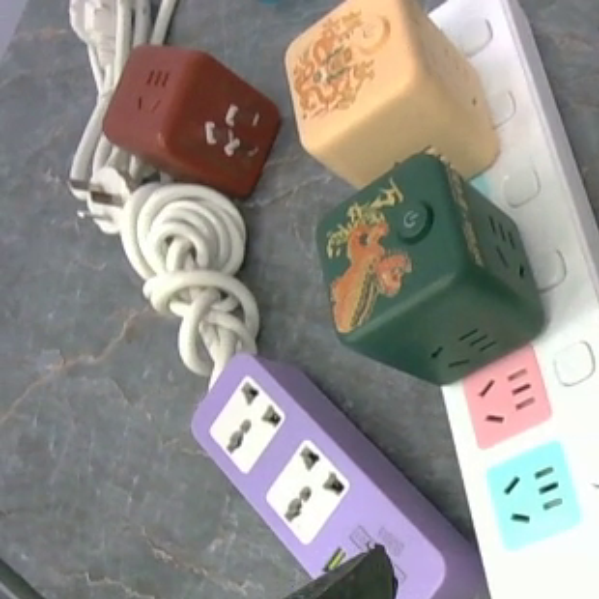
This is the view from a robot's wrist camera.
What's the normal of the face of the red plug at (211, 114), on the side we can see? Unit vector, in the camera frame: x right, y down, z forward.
(0.57, 0.17, -0.80)
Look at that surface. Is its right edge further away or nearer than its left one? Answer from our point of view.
further away
